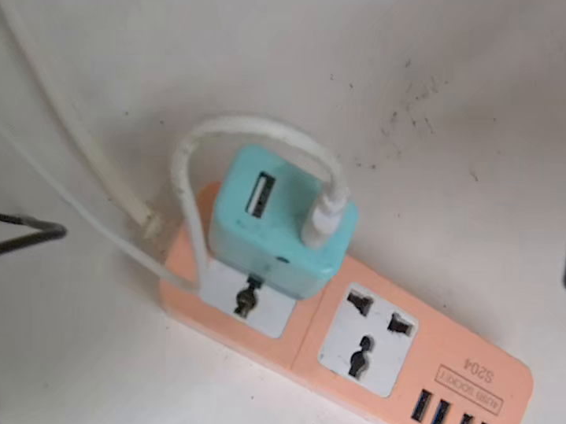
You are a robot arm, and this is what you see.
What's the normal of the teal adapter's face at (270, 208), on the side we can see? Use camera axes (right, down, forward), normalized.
x=0.08, y=-0.25, z=-0.97
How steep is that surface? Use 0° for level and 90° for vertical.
6°
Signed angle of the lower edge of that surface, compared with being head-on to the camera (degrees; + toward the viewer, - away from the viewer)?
15
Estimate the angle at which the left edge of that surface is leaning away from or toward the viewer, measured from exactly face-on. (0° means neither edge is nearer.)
Toward the viewer by 3°
